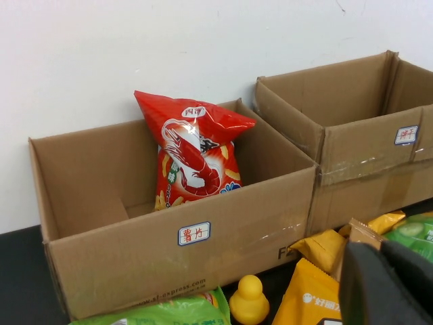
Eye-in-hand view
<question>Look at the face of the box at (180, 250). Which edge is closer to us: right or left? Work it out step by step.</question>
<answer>Normal (right, down, forward): x=0.52, y=0.44, z=-0.73
Result: The left edge.</answer>
